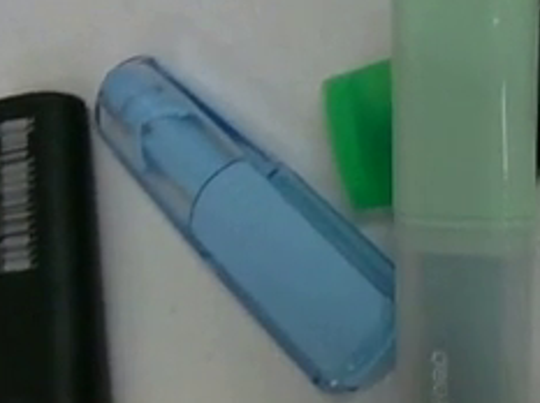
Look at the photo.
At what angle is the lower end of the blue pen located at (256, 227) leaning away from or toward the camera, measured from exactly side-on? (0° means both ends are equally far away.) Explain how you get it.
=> Ends: lower (390, 367); upper (109, 73)
Axis, upper to lower (right, down, forward): (0.61, 0.64, -0.47)
Result: Toward by 28°.
